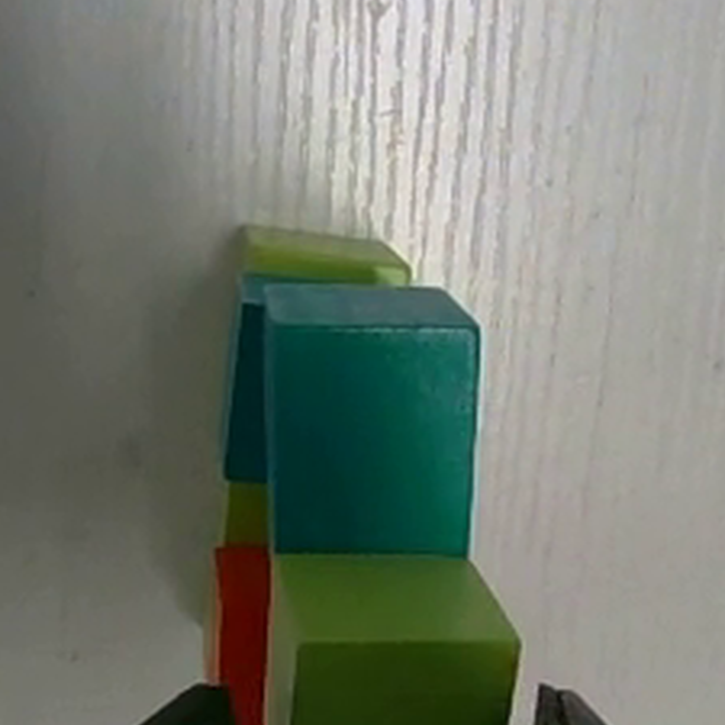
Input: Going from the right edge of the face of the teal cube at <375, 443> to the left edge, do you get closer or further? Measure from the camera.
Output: Closer.
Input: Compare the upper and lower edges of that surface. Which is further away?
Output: Lower.
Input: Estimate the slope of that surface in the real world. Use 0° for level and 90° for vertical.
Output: 4 degrees.
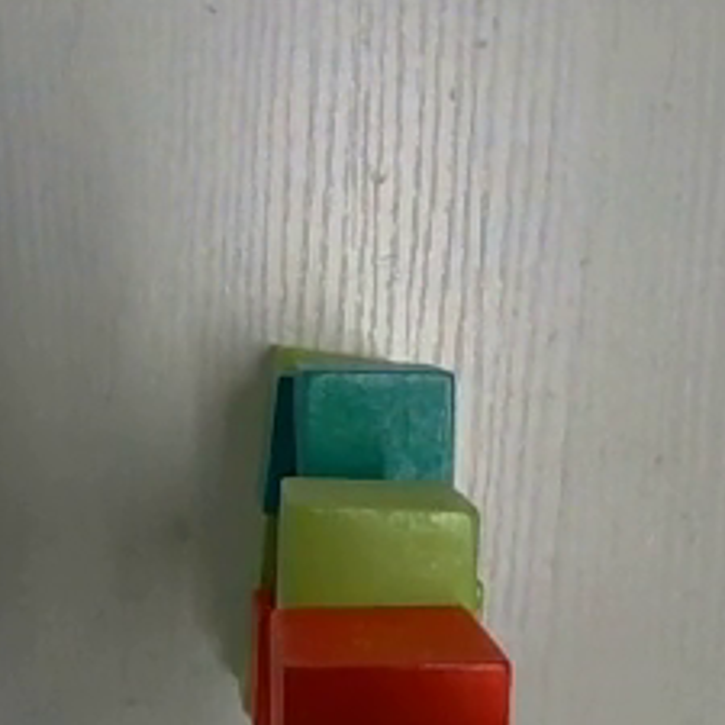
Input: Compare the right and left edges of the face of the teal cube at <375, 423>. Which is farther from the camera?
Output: Right.
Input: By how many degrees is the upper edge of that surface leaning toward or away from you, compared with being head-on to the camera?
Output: Away by 1 degree.
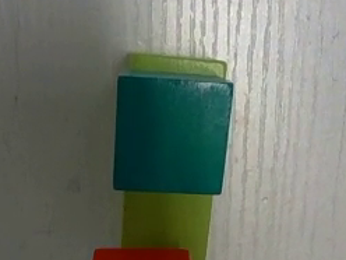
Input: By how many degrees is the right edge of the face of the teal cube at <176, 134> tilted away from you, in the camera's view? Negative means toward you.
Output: 6
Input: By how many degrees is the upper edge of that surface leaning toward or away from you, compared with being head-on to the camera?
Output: Toward by 7 degrees.
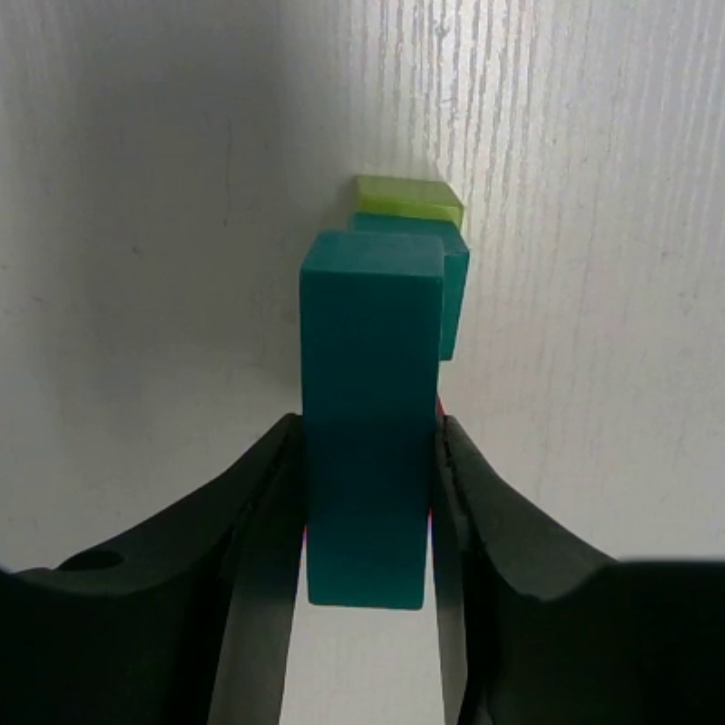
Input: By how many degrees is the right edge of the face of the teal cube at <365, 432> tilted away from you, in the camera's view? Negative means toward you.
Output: -3
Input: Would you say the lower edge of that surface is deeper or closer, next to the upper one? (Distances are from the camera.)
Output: Deeper.
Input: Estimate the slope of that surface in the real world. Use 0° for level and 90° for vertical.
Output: 6 degrees.
